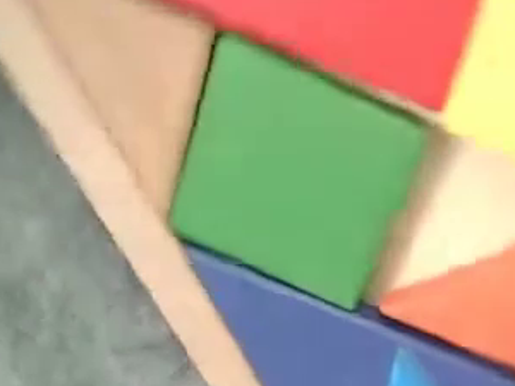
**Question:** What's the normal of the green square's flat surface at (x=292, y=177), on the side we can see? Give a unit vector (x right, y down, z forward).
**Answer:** [-0.32, 0.27, -0.91]

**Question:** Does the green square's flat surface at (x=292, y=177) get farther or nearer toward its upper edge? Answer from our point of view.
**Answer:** Nearer.

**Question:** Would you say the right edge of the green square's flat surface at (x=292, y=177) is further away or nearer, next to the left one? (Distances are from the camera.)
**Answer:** Nearer.

